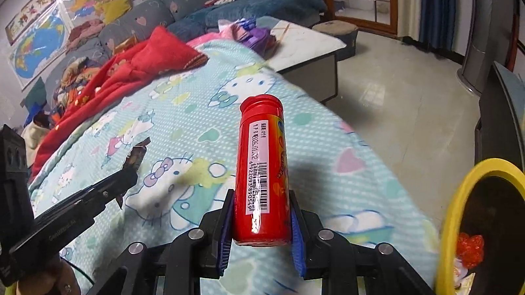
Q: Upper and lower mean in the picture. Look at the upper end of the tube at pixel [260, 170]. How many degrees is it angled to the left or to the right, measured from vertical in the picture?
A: 0 deg
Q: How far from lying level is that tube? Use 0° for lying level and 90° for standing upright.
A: 7 deg
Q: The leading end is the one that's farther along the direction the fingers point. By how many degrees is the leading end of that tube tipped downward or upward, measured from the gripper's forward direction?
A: upward by 41 deg
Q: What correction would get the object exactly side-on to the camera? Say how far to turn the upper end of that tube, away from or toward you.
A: turn it toward me by 32 deg
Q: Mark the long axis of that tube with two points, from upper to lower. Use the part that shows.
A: [260, 93] and [260, 247]
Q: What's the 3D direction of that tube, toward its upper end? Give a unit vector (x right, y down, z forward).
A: (-0.01, -0.83, 0.55)
